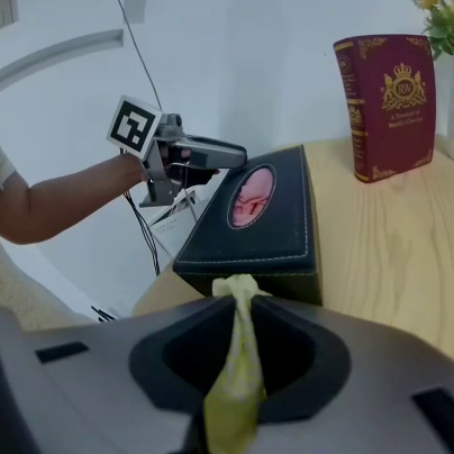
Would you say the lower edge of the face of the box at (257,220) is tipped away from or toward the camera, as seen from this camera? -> toward the camera
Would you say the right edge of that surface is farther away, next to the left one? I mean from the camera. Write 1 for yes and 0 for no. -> 0
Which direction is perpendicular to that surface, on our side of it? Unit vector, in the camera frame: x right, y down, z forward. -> [-0.44, -0.69, -0.58]
